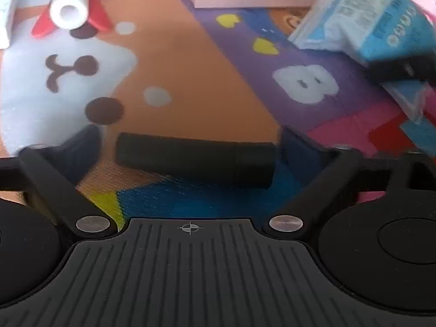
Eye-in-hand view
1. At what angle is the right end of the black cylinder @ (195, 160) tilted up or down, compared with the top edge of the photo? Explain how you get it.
Ends: right (275, 168); left (116, 147)
Result: Down by 7°.
